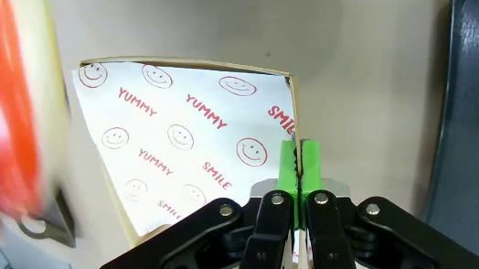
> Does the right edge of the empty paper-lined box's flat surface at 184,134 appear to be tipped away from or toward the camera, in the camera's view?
Toward.
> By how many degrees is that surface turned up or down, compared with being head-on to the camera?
Down by 34 degrees.
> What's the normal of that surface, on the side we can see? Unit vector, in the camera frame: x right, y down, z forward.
x=-0.22, y=0.53, z=-0.82
